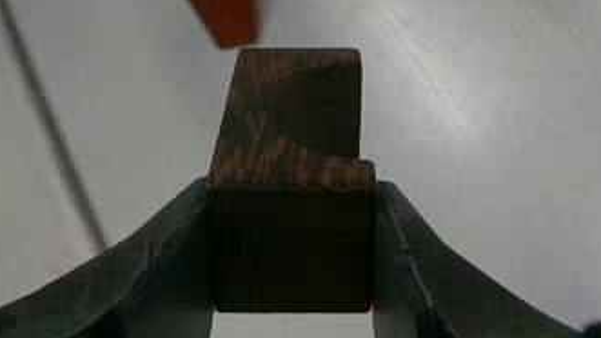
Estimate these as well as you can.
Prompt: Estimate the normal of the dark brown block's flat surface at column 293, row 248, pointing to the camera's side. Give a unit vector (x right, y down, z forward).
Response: x=-0.04, y=0.55, z=-0.84

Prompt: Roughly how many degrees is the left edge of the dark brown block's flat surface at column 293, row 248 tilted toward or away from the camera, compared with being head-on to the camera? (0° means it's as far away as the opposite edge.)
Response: 3 degrees away

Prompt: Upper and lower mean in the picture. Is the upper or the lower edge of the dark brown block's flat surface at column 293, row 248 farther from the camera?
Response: Lower

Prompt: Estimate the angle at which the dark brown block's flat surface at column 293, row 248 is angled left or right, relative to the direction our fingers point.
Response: 0 degrees

